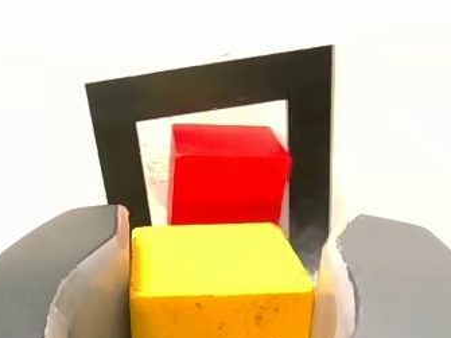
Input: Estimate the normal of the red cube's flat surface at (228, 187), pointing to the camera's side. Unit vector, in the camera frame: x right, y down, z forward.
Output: [0.12, 0.33, -0.94]
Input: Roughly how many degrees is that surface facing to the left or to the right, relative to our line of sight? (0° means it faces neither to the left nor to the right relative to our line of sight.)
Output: To the right by 8 degrees
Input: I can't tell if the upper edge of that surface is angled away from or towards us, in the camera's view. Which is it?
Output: Towards us
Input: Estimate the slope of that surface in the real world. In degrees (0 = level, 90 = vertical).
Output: 1 degree
